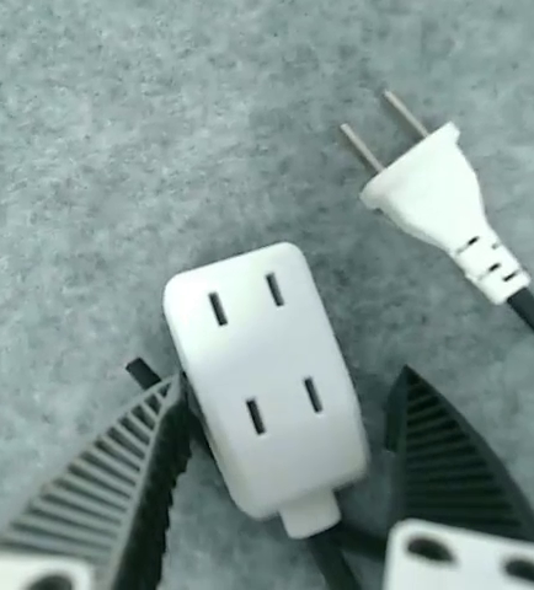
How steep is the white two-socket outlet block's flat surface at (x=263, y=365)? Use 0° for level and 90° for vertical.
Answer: 12 degrees
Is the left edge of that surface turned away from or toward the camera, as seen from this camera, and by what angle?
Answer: toward by 3 degrees
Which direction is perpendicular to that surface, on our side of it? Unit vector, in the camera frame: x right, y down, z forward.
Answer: [0.06, -0.20, -0.98]
